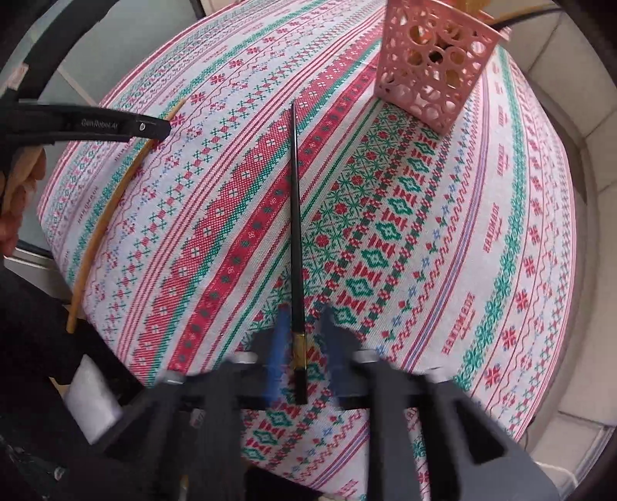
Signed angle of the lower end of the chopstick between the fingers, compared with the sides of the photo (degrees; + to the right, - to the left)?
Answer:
2
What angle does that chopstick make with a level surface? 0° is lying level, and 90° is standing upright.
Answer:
4°
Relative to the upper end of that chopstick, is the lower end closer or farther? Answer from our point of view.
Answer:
Closer
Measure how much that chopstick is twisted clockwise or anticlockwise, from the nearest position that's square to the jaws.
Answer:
Anticlockwise by 2°
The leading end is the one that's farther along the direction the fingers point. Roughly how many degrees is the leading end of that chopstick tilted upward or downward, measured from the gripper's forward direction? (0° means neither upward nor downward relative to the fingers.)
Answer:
Up by 60°
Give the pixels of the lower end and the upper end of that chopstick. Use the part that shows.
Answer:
<301, 404> and <293, 101>
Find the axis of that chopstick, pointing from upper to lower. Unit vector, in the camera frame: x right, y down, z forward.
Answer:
(0.04, 0.96, -0.27)
